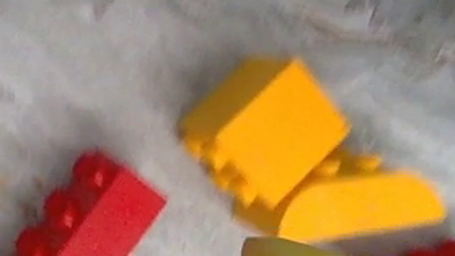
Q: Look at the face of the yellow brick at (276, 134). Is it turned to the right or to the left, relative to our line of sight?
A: To the right.
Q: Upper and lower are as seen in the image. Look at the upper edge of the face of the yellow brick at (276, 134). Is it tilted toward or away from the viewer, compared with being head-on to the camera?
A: Toward the viewer.
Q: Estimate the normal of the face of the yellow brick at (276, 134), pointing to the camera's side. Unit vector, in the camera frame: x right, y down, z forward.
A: [0.43, 0.12, -0.89]
